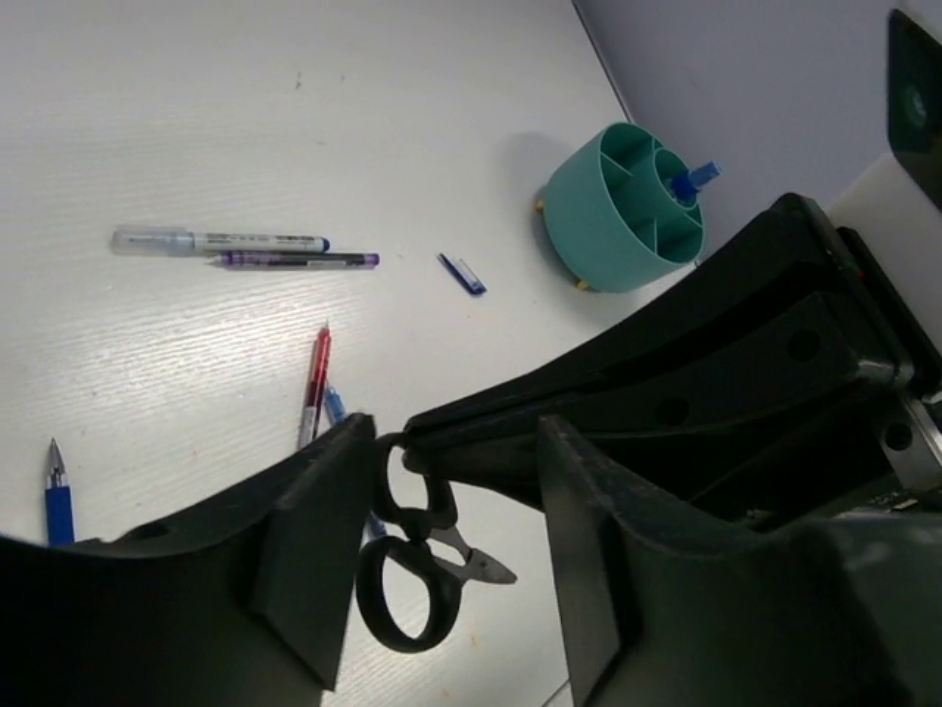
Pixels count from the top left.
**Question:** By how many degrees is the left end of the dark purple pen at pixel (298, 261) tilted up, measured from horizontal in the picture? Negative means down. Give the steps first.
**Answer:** Ends: left (212, 259); right (379, 262)
Result: 1

